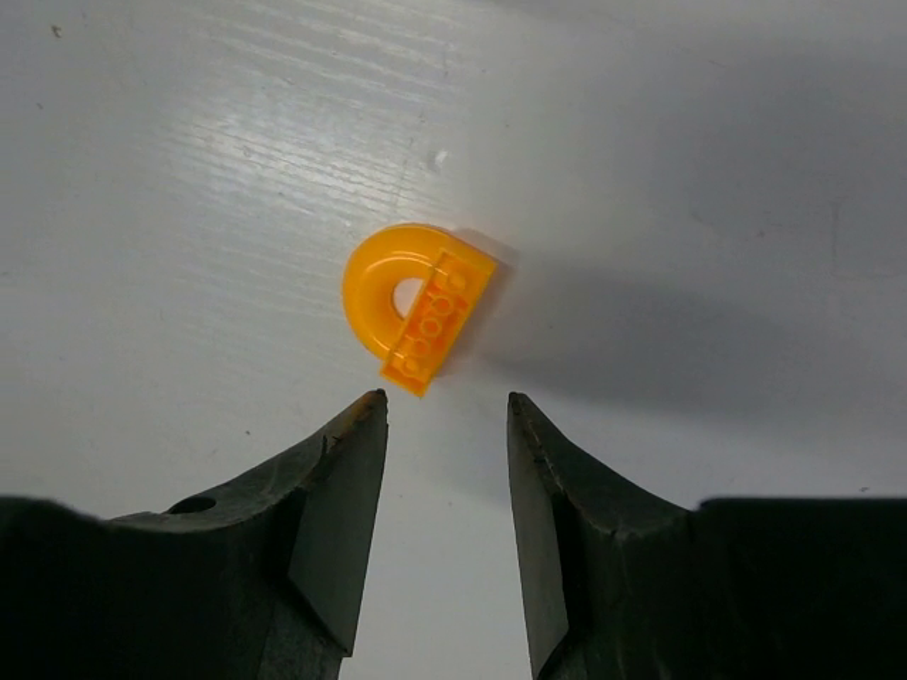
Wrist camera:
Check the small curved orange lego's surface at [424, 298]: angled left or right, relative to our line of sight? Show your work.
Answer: Normal (right, down, forward): x=-0.28, y=0.32, z=-0.91
Result: left
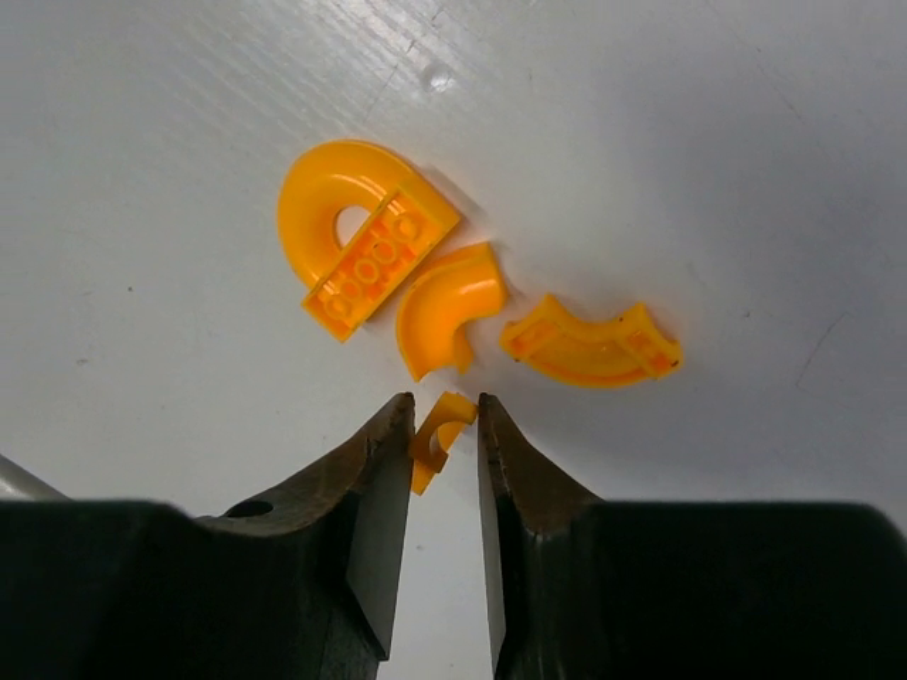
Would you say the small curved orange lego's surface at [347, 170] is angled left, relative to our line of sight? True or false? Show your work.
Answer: Normal (right, down, forward): x=-0.38, y=0.39, z=-0.84
Result: true
